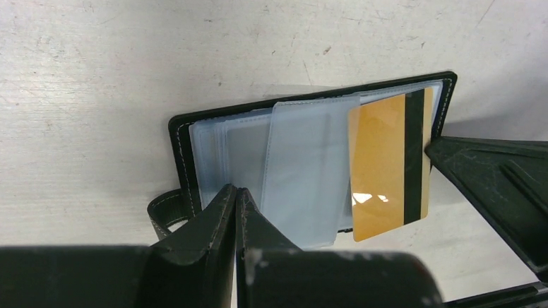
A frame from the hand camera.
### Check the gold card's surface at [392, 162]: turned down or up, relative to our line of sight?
Down

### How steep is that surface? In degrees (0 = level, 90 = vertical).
8 degrees

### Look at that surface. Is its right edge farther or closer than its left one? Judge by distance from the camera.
Farther

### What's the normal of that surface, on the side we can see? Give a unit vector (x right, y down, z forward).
(0.31, 0.40, -0.86)

